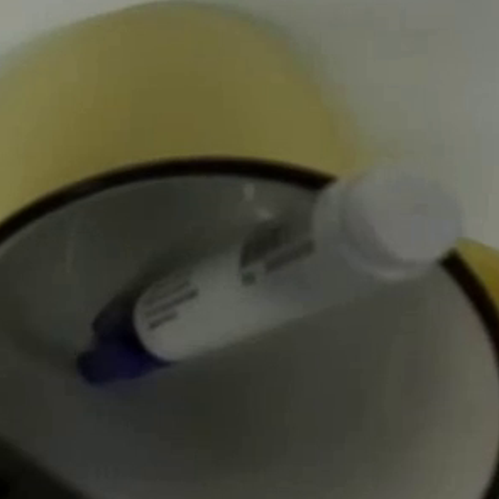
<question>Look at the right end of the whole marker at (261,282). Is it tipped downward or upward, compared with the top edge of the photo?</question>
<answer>upward</answer>
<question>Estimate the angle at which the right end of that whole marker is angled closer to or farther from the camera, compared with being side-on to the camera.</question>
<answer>closer to the camera by 68 degrees</answer>
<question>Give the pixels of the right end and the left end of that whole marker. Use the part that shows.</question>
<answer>(454,197) and (76,363)</answer>
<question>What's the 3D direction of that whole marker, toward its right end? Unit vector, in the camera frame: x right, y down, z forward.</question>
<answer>x=0.38, y=-0.20, z=-0.91</answer>
